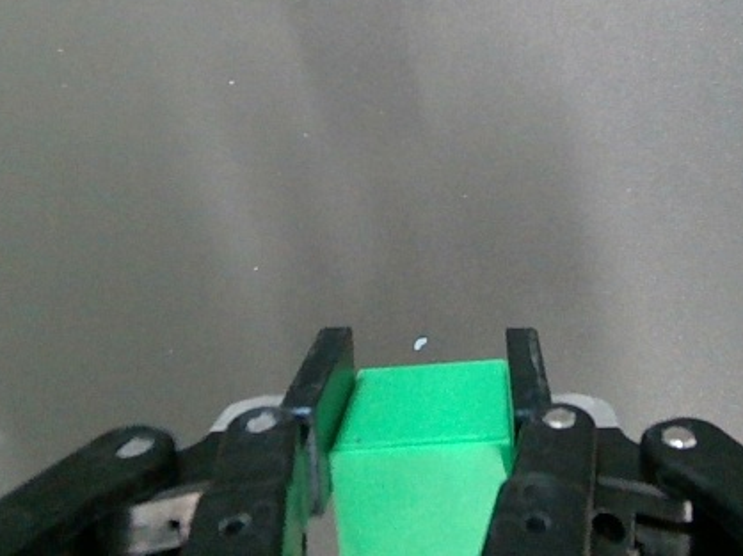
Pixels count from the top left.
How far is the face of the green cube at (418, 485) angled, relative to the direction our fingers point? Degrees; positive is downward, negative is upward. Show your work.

Normal (right, down, forward): (-0.13, 0.32, -0.94)
Fingers: (0.14, -0.28, 0.95)
Result: 2

